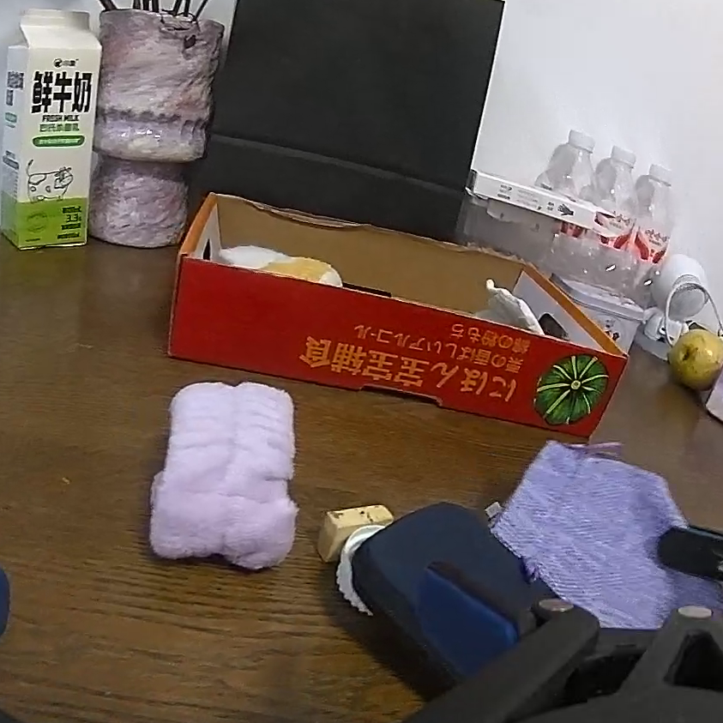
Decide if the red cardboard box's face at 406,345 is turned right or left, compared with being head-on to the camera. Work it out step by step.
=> Normal (right, down, forward): [0.10, 0.47, -0.88]
Result: right
